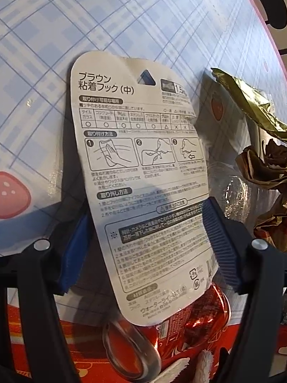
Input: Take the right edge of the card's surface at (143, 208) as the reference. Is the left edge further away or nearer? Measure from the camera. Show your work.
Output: Normal (right, down, forward): (0.58, -0.21, -0.79)
Result: Nearer.
